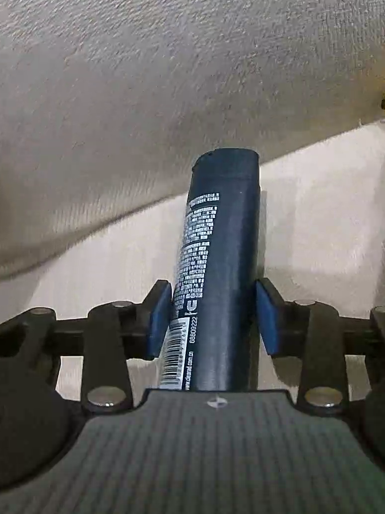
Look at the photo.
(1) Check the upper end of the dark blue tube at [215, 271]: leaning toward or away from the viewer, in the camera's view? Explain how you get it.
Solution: Ends: upper [226, 146]; lower [204, 394]
Axis, lower to upper (right, down, forward): (0.11, -0.93, 0.36)
Result: away
